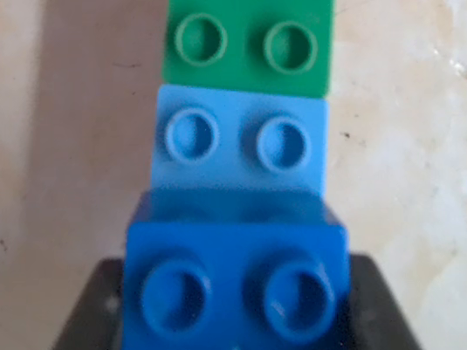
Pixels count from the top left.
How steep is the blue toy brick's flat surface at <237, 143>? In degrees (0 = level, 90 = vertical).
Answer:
4 degrees.
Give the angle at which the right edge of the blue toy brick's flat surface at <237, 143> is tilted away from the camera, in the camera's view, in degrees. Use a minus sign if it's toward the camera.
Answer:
-1
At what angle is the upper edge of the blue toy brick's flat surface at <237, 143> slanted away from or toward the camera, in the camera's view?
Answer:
Toward by 4 degrees.
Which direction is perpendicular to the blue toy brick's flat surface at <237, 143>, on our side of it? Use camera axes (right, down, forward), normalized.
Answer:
x=-0.02, y=0.12, z=-0.99
